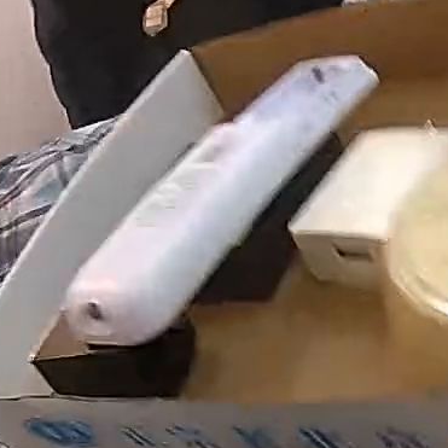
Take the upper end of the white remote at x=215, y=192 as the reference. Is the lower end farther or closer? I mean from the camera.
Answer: Closer.
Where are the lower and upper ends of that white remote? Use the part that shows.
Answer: x=89, y=346 and x=358, y=53
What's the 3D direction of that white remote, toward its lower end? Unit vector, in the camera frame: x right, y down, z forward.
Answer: x=-0.51, y=0.59, z=-0.63
